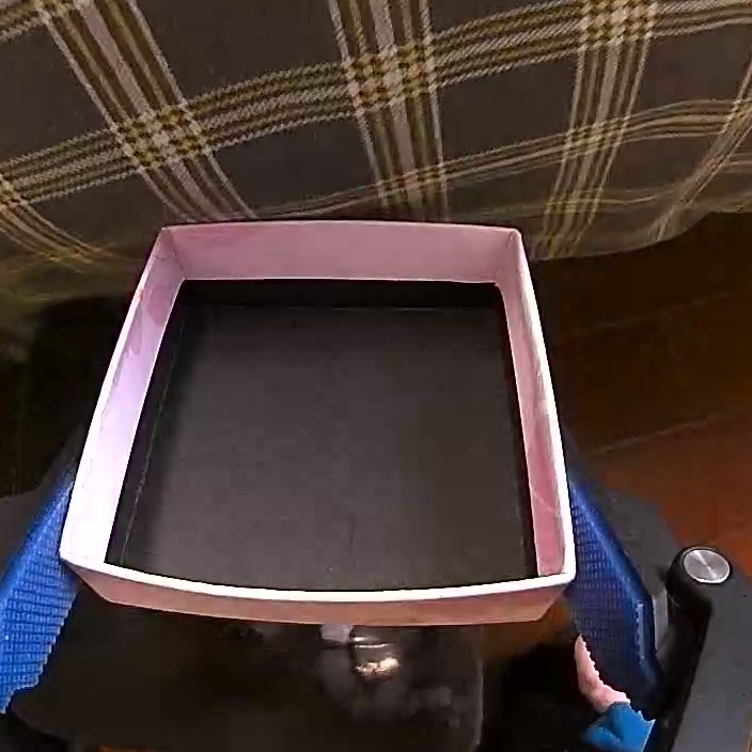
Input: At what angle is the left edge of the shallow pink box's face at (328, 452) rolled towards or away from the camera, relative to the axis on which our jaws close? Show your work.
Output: Normal (right, down, forward): (0.02, -0.61, -0.80)
Line between the fingertips: (1.00, -0.01, 0.10)
Result: 3° away
